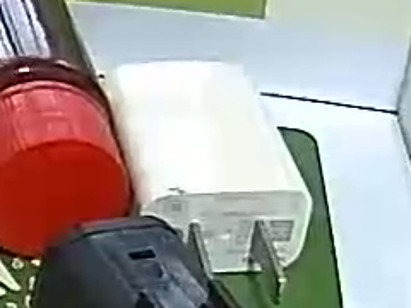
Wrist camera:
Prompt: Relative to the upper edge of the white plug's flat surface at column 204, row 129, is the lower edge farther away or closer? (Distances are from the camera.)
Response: Closer.

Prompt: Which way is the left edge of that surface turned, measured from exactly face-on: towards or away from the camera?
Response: Towards.

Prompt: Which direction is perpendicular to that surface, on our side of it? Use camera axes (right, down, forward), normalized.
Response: [0.16, -0.78, -0.60]

